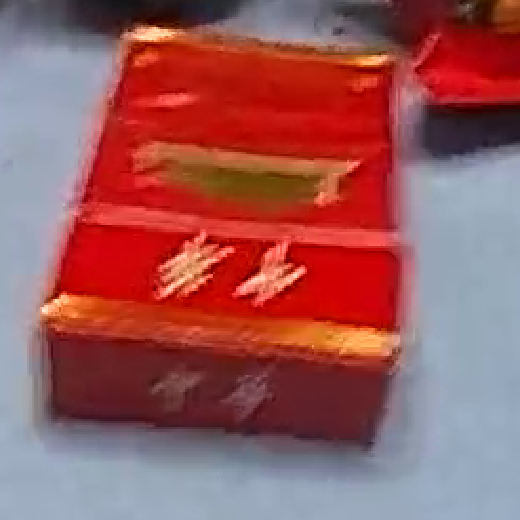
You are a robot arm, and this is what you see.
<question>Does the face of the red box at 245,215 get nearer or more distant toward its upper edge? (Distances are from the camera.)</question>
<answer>more distant</answer>
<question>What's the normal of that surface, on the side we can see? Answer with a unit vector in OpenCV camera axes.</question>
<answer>(0.04, -0.75, -0.66)</answer>
